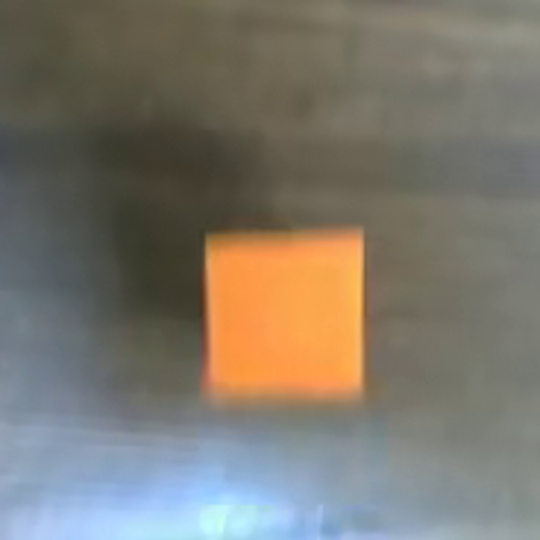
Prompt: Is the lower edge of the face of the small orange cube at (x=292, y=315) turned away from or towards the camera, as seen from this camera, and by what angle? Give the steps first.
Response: Normal (right, down, forward): x=-0.05, y=0.03, z=-1.00
Result: Away by 4 degrees

